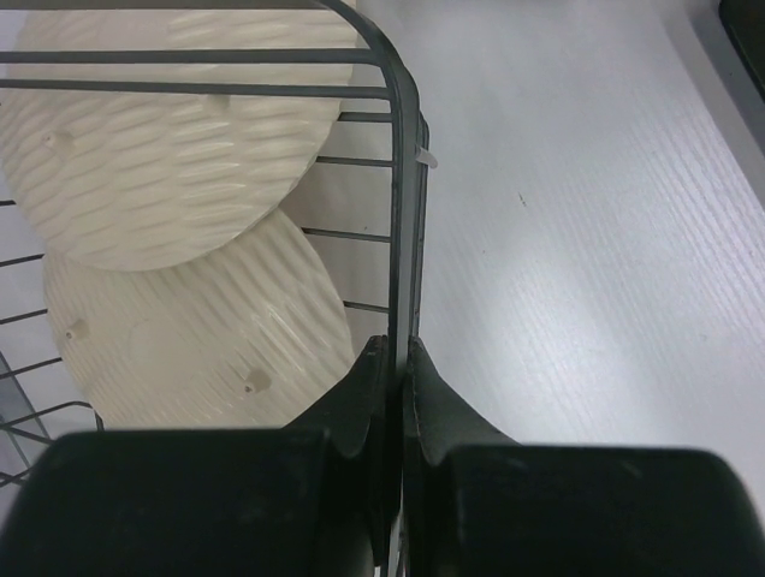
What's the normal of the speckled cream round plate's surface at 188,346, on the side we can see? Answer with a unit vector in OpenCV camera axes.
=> [-0.27, 0.18, -0.95]
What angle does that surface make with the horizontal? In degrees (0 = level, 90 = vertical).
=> 5°.
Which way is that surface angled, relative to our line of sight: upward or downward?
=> Down.
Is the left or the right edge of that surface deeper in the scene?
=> Left.
